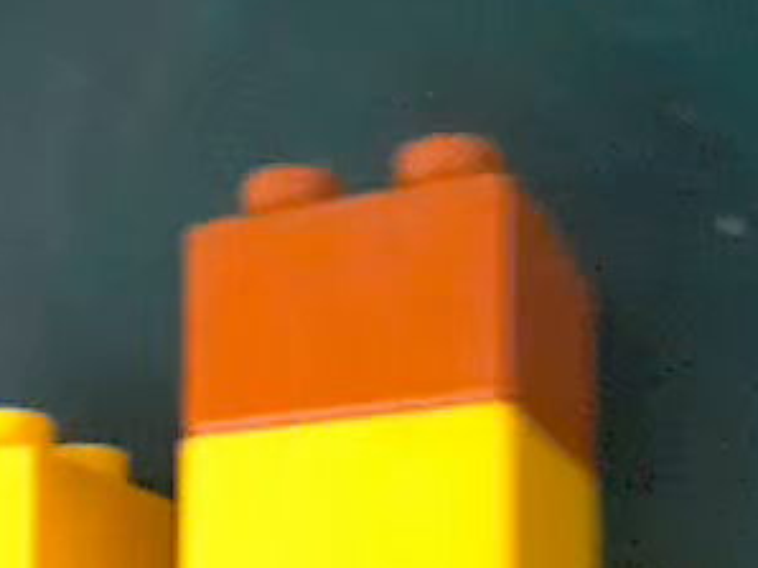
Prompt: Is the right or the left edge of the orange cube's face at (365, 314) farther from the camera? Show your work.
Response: Normal (right, down, forward): [-0.31, -0.36, -0.88]
Result: the left edge

